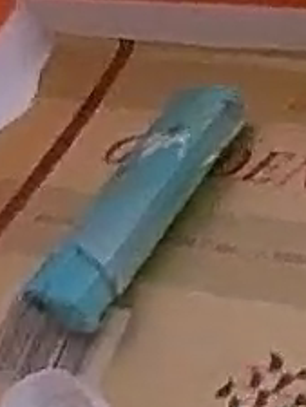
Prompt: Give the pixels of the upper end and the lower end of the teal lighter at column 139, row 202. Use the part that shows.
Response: column 228, row 85 and column 52, row 321

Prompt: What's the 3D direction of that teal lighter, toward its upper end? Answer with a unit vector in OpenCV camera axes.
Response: (0.52, -0.69, 0.50)

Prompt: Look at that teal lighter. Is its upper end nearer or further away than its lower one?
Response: Further away.

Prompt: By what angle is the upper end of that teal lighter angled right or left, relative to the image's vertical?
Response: Right by 37 deg.

